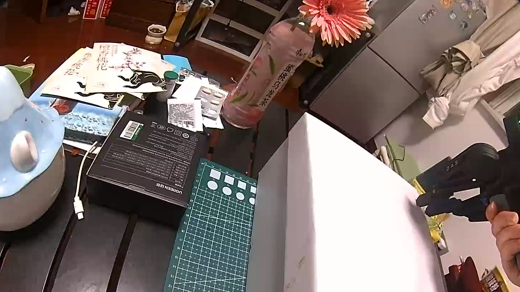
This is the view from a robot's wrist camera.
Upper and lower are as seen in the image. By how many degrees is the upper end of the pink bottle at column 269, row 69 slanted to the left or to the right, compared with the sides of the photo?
33° to the right
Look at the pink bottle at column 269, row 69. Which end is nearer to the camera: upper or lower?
The upper end
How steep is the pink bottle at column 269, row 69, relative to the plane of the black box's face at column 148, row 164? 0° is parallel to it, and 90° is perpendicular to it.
87°
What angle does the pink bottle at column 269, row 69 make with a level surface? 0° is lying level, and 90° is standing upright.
87°
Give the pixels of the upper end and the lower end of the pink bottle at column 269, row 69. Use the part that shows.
column 306, row 16 and column 234, row 126
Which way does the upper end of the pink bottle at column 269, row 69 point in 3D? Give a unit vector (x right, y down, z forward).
(0.46, -0.69, -0.55)
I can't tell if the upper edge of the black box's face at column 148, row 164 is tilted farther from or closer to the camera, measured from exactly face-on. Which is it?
Farther from the camera
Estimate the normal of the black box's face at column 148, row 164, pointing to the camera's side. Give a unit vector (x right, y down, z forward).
(0.48, -0.66, -0.58)
